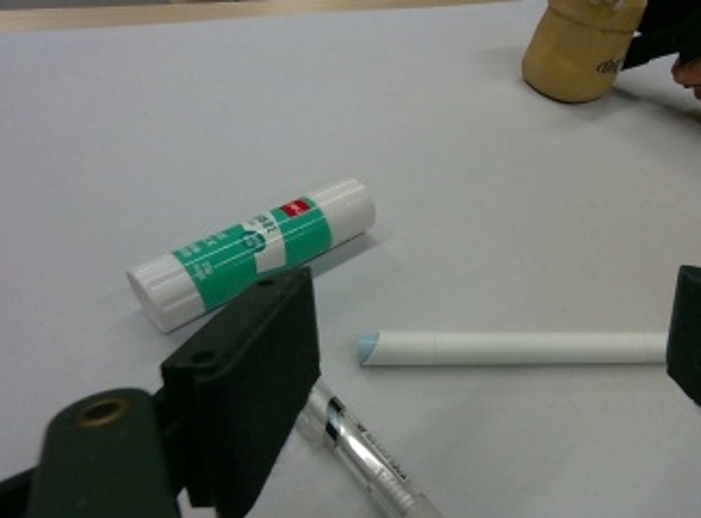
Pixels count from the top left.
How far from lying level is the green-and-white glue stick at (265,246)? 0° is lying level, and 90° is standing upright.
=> 0°.
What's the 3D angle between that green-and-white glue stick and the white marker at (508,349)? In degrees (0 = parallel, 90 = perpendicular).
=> 41°.
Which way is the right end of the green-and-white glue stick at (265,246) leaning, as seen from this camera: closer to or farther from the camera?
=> Farther.
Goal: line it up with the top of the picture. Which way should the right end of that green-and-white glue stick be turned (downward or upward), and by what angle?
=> Turn it 25° down.
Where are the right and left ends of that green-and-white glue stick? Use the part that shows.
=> (370,197) and (141,303)
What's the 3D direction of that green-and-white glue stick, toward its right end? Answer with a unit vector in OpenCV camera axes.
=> x=0.77, y=-0.43, z=0.47
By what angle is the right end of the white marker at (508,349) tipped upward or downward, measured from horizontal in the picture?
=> 0°.
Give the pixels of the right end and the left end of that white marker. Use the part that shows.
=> (668,348) and (358,349)
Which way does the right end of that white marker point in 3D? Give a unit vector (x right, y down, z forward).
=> x=1.00, y=0.04, z=0.00
